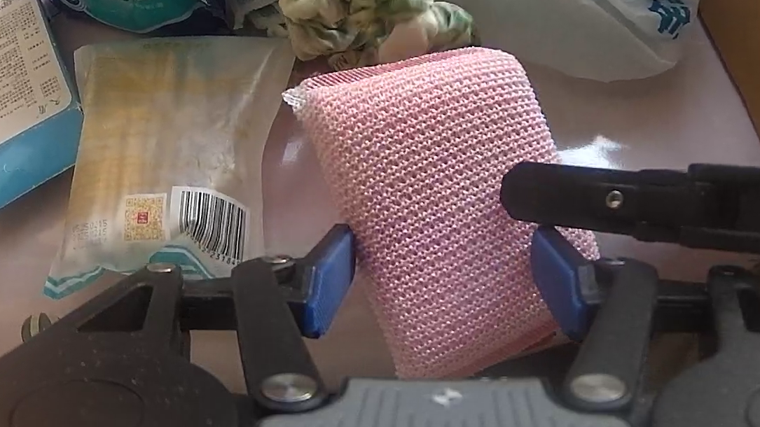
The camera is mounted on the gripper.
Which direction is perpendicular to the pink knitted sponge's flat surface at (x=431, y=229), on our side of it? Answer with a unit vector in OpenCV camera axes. [0.18, -0.02, -0.98]
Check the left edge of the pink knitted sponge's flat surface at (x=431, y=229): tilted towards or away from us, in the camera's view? towards us
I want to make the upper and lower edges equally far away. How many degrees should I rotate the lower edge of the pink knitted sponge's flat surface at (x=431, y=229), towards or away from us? 0 degrees
